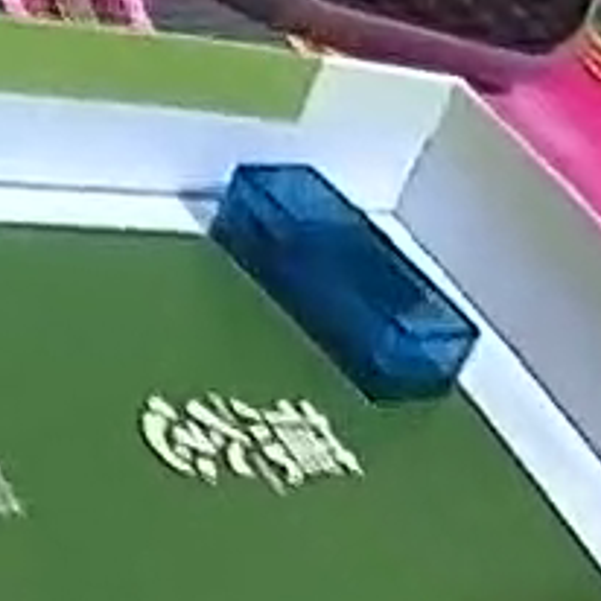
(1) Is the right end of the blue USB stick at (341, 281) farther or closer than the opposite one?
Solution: Closer.
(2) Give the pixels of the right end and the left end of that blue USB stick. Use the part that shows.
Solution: (455, 387) and (224, 178)
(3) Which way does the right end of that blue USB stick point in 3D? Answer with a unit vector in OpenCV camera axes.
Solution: x=0.67, y=0.60, z=-0.43
